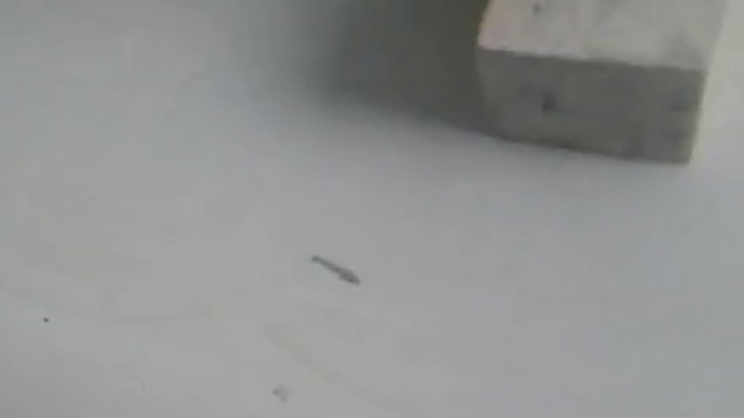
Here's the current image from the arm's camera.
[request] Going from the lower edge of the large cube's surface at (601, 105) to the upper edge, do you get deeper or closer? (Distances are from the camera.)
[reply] closer
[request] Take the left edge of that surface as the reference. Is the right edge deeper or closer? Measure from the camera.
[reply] closer
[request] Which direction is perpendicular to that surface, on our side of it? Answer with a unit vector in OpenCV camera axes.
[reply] [-0.31, 0.91, -0.28]
